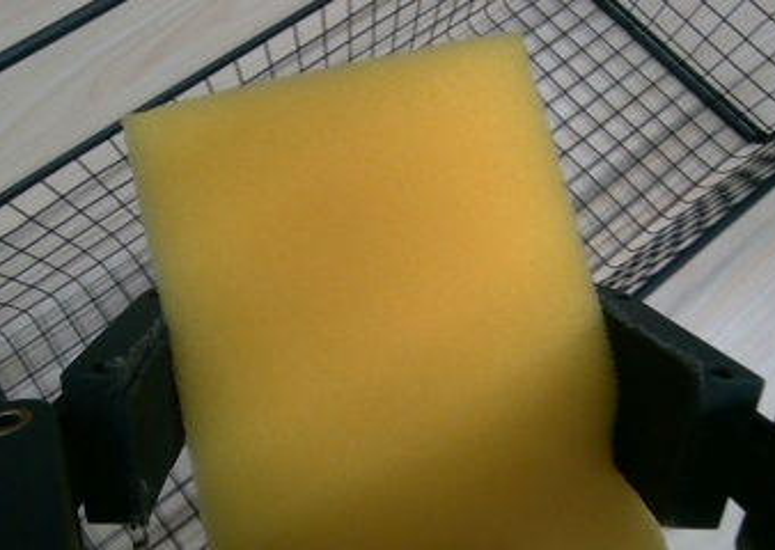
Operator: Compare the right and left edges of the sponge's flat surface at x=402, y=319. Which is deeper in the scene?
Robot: The right edge.
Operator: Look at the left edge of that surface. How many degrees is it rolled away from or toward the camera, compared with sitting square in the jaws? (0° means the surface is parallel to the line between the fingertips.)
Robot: 3 degrees toward the camera.
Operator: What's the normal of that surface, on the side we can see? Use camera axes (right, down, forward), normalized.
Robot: (0.16, -0.04, -0.99)
